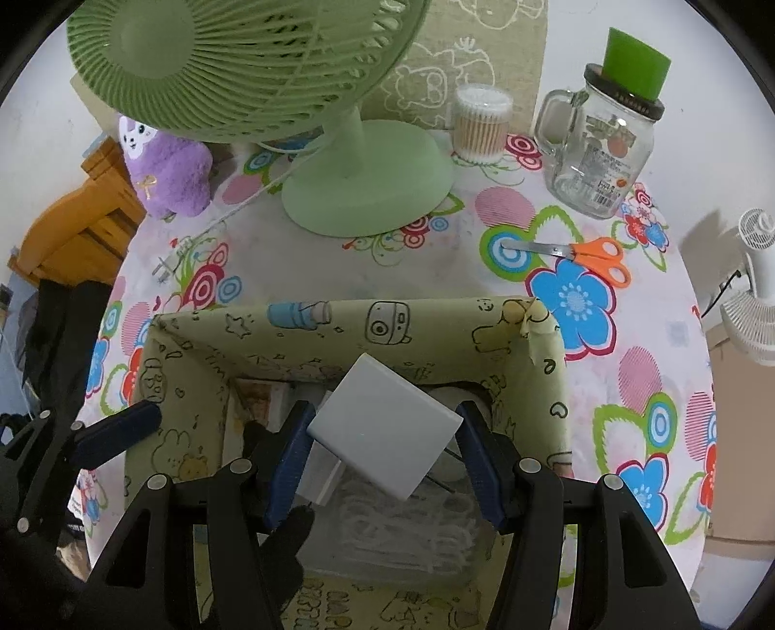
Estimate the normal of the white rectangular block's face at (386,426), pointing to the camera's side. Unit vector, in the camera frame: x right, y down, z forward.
[-0.05, -0.37, -0.93]
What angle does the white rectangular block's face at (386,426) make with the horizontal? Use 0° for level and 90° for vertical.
4°
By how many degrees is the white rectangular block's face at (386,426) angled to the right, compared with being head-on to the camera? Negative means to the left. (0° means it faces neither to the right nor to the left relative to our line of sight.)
-3
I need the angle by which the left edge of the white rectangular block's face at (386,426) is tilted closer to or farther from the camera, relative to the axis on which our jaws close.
4° farther from the camera
